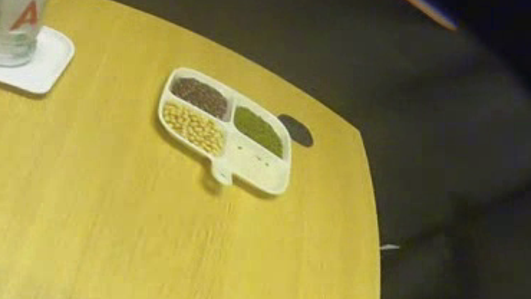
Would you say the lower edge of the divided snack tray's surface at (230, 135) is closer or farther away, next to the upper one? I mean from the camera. closer
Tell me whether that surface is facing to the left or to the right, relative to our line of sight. right
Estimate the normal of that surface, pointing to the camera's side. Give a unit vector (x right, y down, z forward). x=0.59, y=-0.53, z=-0.61
